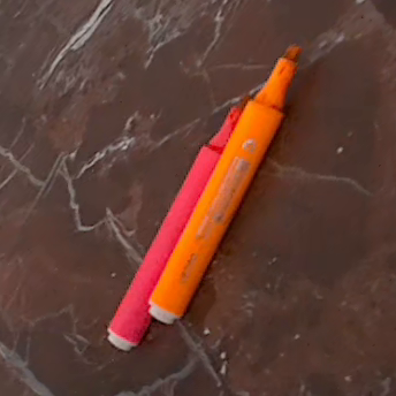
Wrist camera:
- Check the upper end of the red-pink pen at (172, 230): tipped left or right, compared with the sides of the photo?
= Right.
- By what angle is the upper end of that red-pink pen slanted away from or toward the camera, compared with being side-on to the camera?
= Toward by 7 degrees.
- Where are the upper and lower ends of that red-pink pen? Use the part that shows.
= (232, 107) and (114, 346)
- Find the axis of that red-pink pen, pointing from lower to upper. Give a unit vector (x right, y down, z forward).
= (0.44, -0.89, -0.07)
